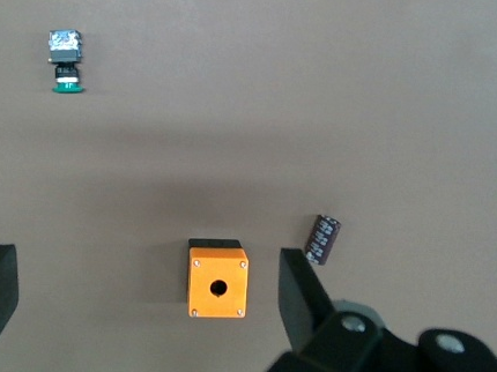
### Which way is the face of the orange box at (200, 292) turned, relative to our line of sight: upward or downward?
Down

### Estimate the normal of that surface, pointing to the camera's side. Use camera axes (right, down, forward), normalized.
[0.19, 0.26, -0.95]

